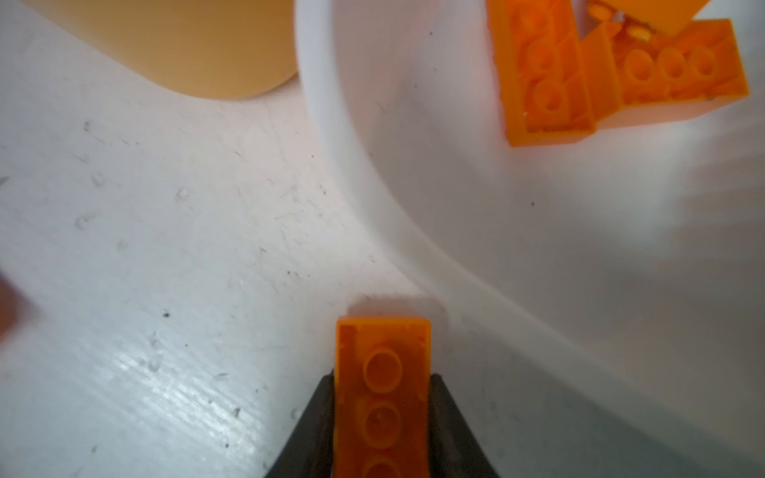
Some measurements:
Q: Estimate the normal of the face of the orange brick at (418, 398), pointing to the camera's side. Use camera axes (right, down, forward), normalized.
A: (0.05, -0.16, -0.99)
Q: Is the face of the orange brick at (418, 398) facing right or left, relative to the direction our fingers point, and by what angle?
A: 2 deg right
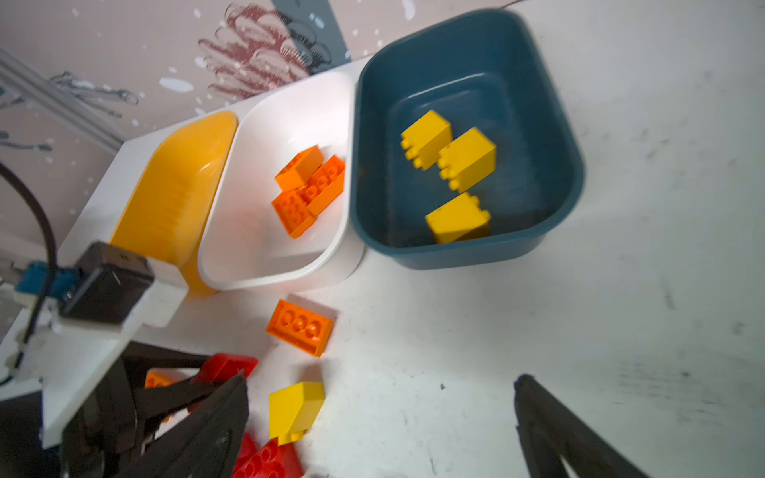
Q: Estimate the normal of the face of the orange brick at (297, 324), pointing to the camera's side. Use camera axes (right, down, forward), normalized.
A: (-0.34, -0.41, -0.85)
